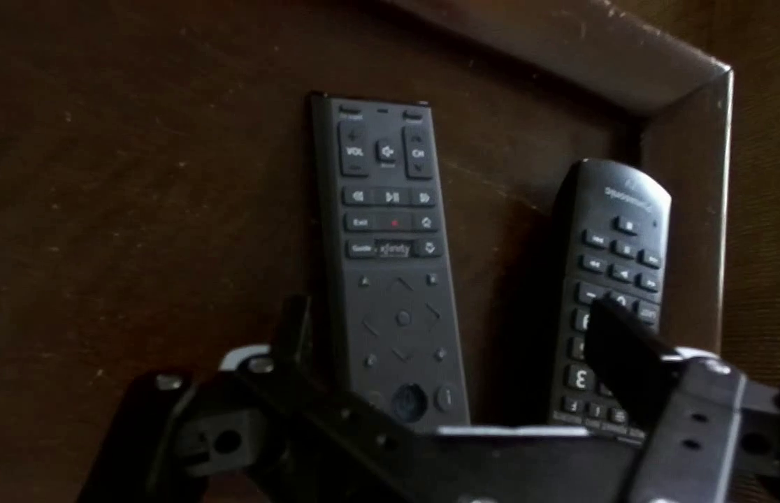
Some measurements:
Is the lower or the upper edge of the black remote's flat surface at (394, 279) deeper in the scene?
the upper edge
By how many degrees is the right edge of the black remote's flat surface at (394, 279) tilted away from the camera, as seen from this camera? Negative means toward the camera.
23
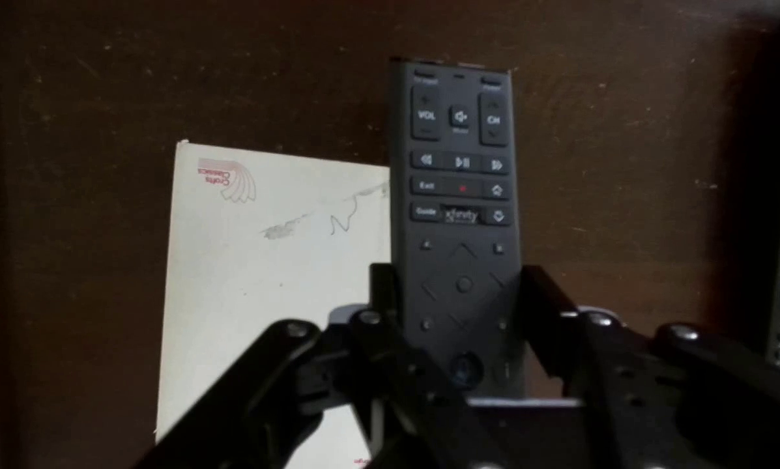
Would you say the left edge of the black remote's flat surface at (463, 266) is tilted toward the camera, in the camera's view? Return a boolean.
true
